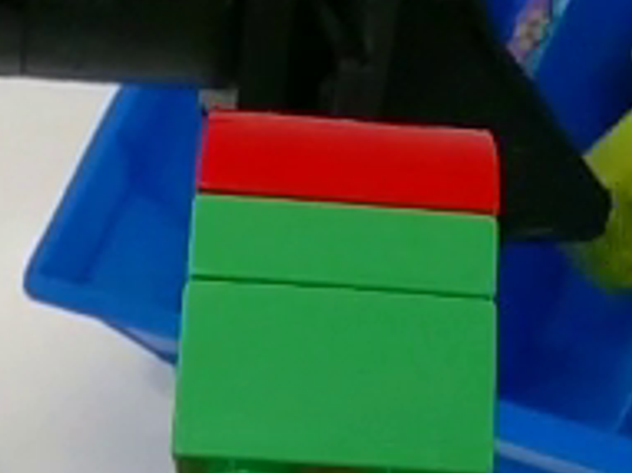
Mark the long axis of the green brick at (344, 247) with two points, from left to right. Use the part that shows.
(190, 234) and (497, 259)
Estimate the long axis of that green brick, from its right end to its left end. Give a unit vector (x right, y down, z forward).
x=-1.00, y=-0.08, z=0.01
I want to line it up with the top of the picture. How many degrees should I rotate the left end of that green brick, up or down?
Turn it 5° down
